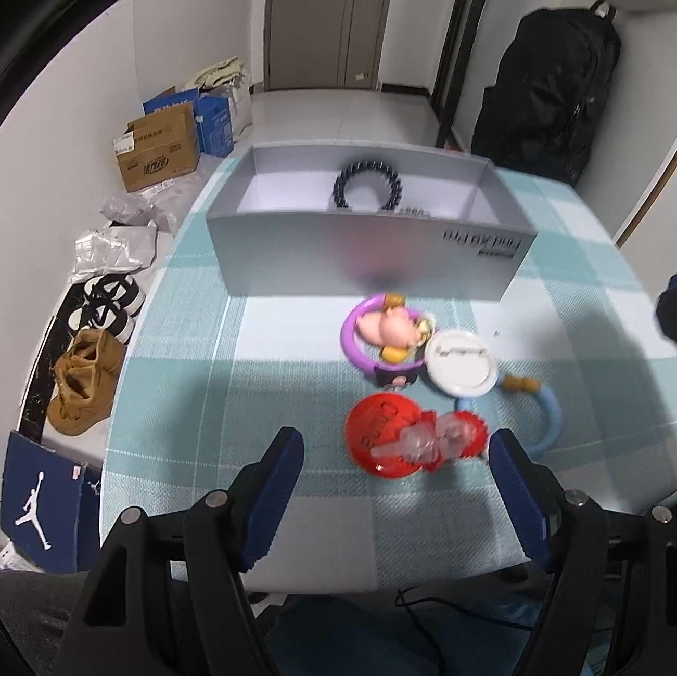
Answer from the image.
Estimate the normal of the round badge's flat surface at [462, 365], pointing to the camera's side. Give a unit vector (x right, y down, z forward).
x=0.04, y=-0.59, z=-0.81

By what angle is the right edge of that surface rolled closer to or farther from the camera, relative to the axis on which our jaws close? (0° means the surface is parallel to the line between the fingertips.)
10 degrees farther from the camera

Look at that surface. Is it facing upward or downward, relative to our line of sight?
upward

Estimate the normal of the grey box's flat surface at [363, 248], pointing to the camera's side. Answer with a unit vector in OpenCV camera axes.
x=-0.01, y=0.83, z=-0.56

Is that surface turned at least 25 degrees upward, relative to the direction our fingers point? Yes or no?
no

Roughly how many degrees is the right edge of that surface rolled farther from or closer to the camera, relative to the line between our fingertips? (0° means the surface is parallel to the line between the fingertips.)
5 degrees farther from the camera

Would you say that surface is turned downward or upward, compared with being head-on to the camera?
downward

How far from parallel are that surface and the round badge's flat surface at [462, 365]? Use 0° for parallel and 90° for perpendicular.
88 degrees

